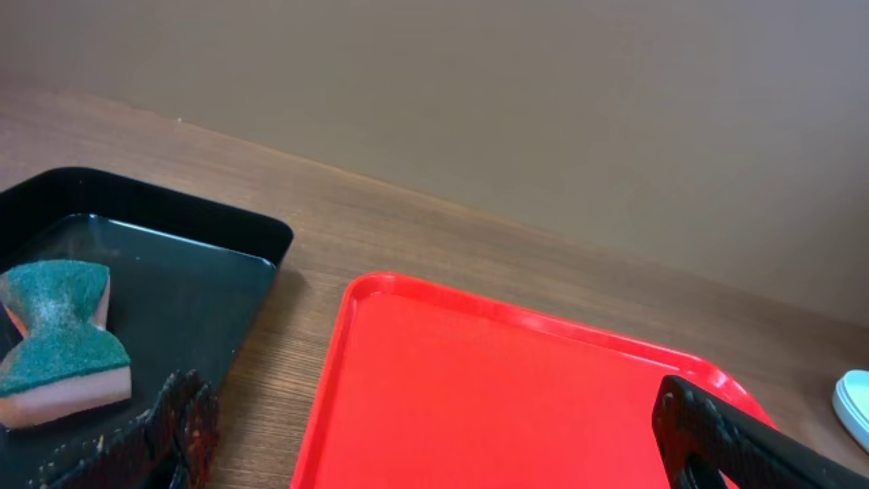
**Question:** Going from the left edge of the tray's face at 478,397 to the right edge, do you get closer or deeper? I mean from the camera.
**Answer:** deeper

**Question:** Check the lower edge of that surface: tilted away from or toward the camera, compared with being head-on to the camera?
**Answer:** toward

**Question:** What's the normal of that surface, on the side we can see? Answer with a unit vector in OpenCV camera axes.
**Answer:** [0.32, -0.81, -0.49]

